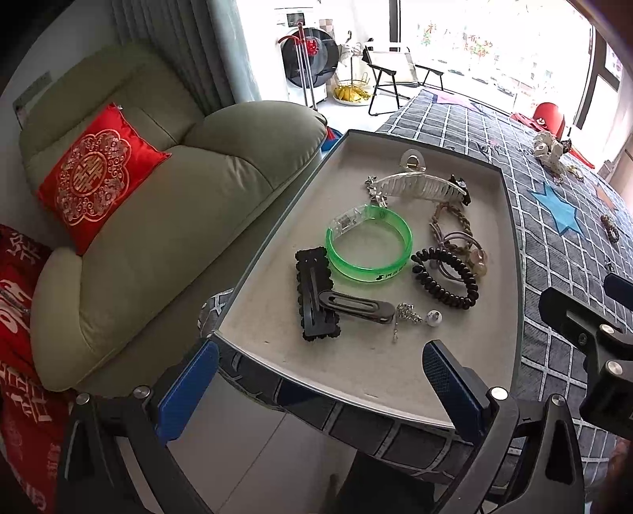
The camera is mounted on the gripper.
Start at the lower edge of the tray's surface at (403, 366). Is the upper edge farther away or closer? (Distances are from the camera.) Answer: Farther away.
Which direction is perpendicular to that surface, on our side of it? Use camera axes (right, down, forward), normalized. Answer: (-0.10, -0.56, -0.82)
